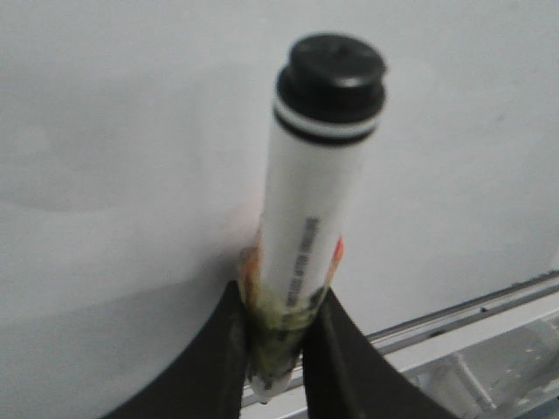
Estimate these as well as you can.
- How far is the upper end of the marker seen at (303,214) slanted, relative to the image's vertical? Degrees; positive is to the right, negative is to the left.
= 13
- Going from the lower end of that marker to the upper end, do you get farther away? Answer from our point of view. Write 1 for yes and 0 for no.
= 0
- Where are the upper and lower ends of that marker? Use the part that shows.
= (344,35) and (261,399)
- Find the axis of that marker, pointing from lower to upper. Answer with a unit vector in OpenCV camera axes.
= x=0.11, y=-0.66, z=-0.74
